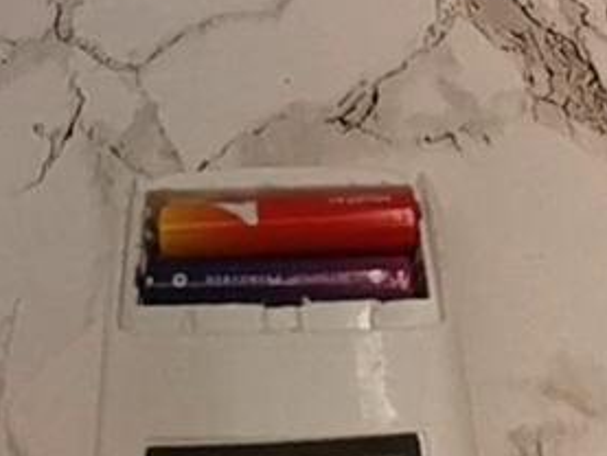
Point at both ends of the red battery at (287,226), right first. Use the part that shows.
(420,222) and (154,231)
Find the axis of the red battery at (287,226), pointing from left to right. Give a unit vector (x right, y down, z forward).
(1.00, -0.03, 0.01)
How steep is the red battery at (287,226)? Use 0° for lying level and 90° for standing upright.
12°
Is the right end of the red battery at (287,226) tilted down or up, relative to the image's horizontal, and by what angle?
2° up
